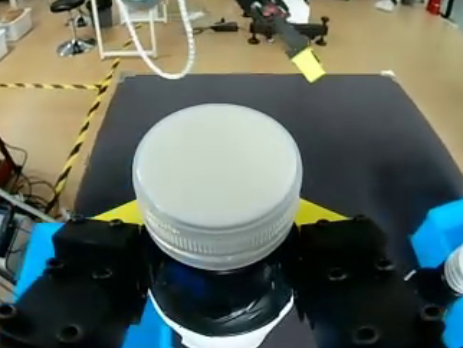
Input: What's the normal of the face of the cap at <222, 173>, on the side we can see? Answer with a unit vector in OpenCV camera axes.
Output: x=0.02, y=-0.47, z=-0.88
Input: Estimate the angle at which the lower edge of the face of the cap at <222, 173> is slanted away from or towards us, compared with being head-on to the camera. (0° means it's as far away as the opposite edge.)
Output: 28 degrees towards
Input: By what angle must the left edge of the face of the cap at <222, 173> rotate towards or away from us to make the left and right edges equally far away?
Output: 0 degrees
